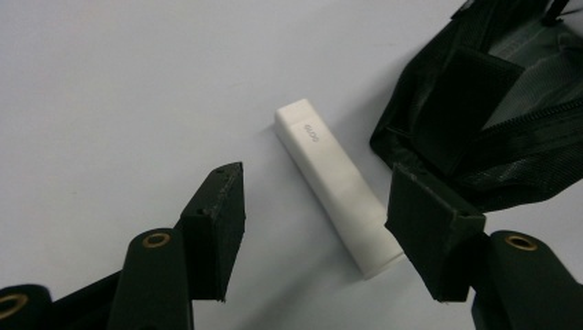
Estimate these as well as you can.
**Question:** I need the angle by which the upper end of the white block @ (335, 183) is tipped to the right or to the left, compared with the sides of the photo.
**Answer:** left by 30 degrees

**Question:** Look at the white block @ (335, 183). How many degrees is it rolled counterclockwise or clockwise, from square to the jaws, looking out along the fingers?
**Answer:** CCW by 33 degrees

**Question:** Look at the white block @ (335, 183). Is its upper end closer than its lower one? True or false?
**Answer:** false

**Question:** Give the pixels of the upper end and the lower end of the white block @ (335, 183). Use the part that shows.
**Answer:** (289, 102) and (385, 269)

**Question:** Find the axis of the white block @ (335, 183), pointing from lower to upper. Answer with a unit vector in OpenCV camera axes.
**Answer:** (-0.43, -0.81, 0.39)

